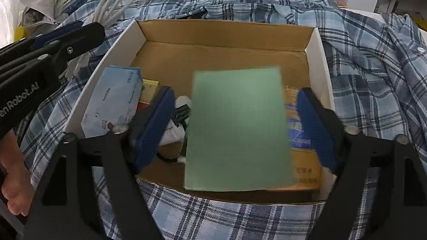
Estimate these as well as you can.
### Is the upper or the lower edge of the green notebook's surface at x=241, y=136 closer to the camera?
Lower.

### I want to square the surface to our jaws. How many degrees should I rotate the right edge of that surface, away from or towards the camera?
Turn it 2° towards the camera.

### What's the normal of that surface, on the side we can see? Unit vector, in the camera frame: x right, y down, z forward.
(-0.05, -0.41, -0.91)

